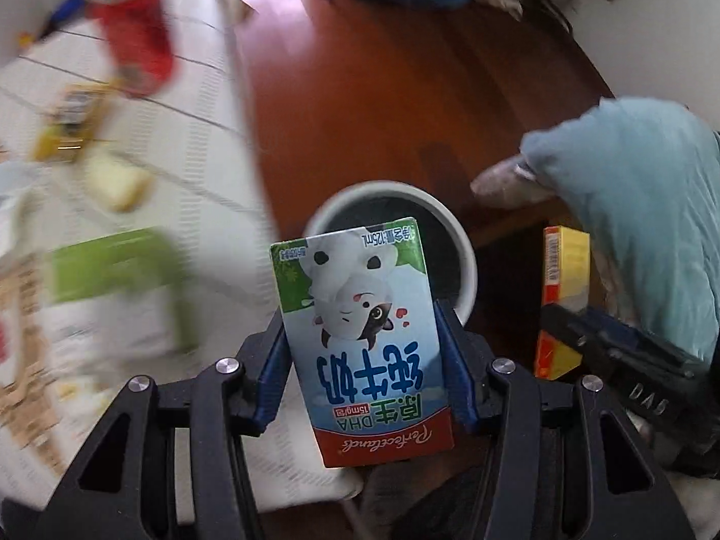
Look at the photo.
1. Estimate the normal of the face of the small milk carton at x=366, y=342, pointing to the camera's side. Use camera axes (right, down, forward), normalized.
x=-0.01, y=0.00, z=-1.00
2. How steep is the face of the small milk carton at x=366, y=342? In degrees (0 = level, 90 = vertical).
15 degrees.
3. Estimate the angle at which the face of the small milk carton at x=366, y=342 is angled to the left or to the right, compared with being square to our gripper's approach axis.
1 degree left.
